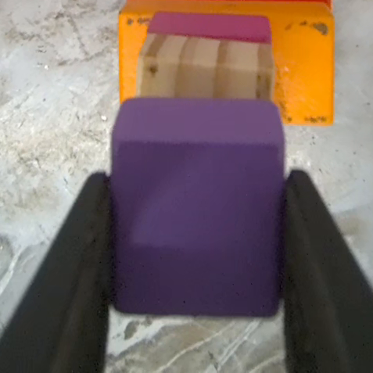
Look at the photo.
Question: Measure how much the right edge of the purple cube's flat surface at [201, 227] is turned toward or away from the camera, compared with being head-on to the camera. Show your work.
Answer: Normal (right, down, forward): [-0.08, 0.45, -0.89]
Result: Toward by 4°.

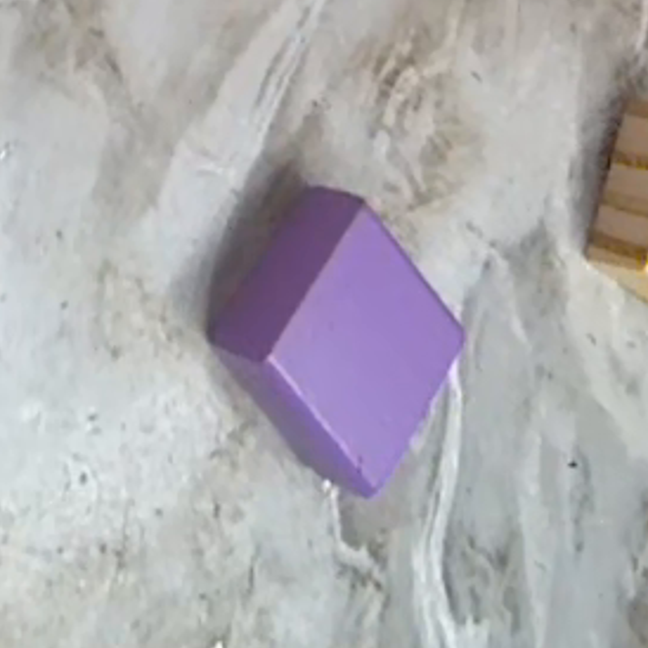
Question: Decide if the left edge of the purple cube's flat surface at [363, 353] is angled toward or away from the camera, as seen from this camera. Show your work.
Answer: Normal (right, down, forward): [0.60, 0.17, -0.78]
Result: Toward.

